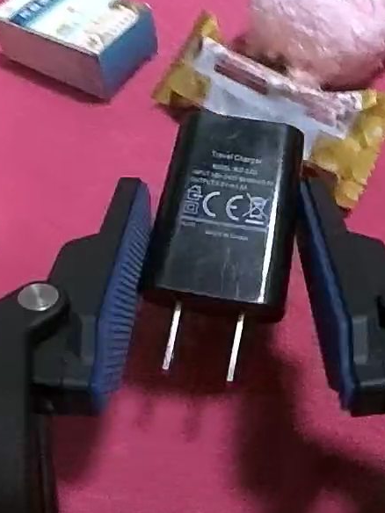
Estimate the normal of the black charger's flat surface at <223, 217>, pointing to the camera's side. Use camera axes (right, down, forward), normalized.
(-0.02, -0.33, -0.94)
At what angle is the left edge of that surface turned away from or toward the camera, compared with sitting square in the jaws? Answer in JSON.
{"direction": "toward", "degrees": 1}
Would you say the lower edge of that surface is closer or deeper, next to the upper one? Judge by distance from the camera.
Closer.
